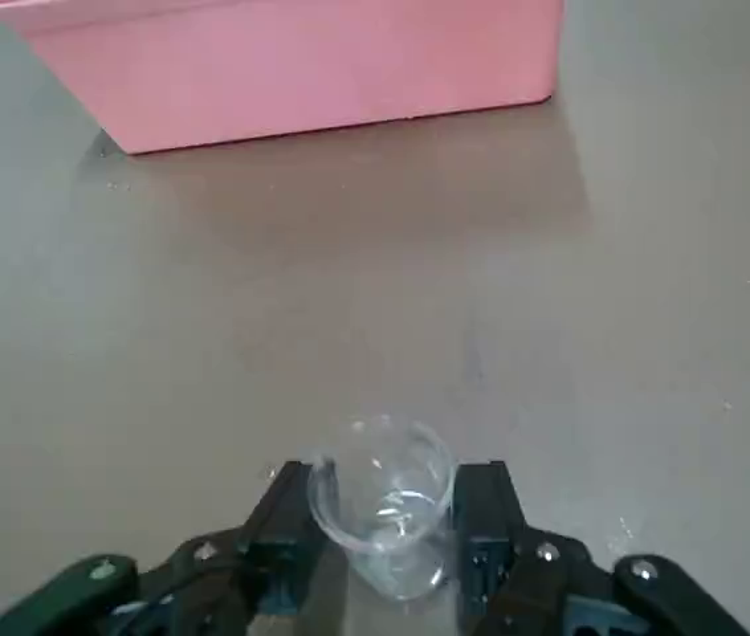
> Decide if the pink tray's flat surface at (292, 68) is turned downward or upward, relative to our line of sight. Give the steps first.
Normal (right, down, forward): x=-0.05, y=0.85, z=-0.52
Result: down
